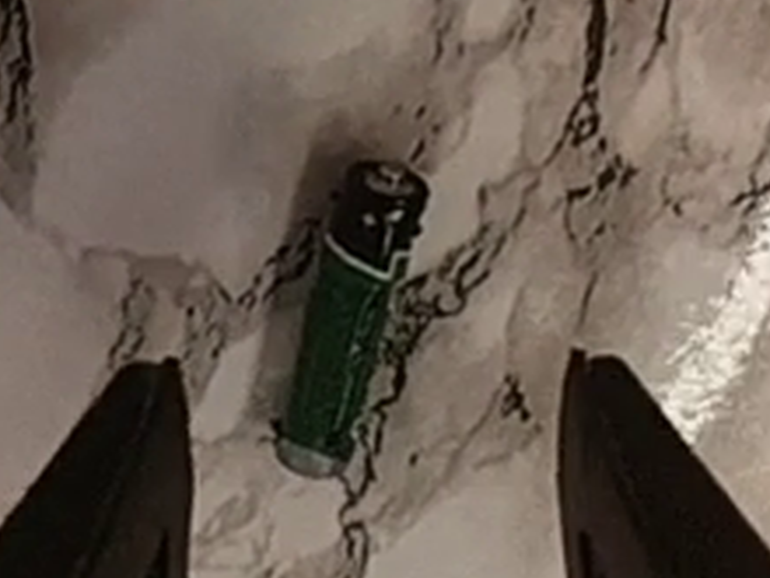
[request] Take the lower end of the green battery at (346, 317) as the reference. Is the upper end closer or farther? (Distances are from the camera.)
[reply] Closer
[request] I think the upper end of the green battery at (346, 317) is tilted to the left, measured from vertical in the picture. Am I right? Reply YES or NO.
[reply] NO
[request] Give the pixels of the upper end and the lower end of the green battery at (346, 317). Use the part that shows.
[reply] (381, 159) and (309, 475)
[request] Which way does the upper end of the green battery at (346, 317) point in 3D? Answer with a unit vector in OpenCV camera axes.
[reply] x=0.20, y=-0.87, z=-0.46
